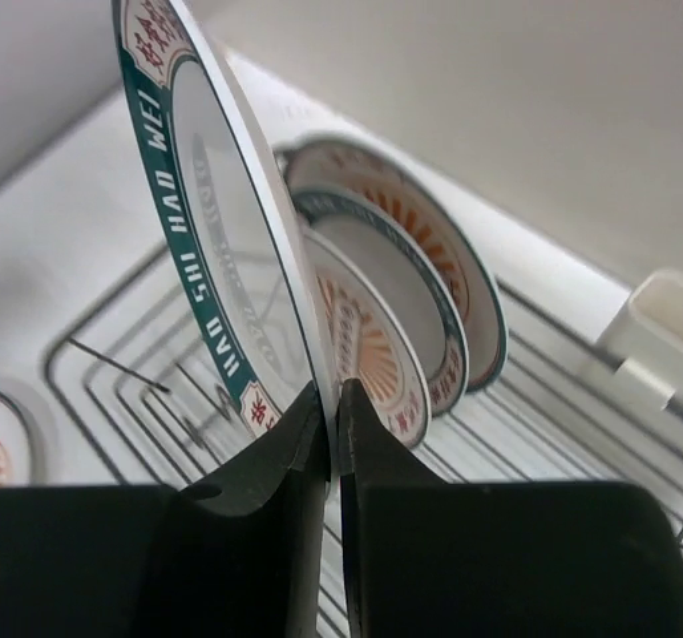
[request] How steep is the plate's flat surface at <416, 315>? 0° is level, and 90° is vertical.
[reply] 58°
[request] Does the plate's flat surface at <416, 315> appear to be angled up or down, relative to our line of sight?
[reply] Down
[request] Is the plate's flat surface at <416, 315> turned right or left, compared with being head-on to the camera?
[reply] Left
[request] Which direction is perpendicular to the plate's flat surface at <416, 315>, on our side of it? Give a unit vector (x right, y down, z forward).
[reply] x=-0.71, y=0.32, z=-0.63
